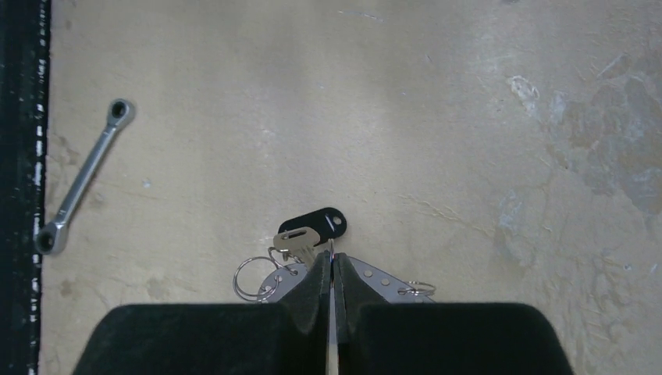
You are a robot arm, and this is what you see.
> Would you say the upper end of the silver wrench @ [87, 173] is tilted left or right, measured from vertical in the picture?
right
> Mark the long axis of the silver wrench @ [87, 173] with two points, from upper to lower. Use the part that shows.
[127, 100] and [41, 254]
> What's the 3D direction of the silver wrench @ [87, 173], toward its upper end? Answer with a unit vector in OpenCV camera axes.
[0.50, -0.87, 0.00]
